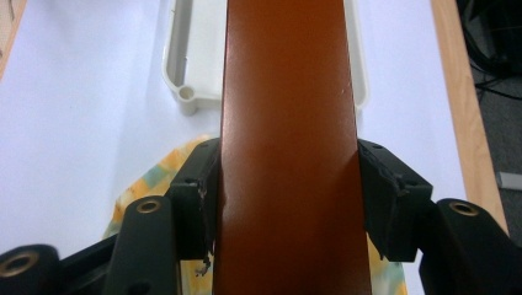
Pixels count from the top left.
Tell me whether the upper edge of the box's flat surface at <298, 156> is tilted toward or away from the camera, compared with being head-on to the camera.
Away from the camera
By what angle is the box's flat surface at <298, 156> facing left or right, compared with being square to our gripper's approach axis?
2° right
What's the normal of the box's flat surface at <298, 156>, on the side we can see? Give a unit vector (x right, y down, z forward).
x=0.04, y=-0.27, z=-0.96
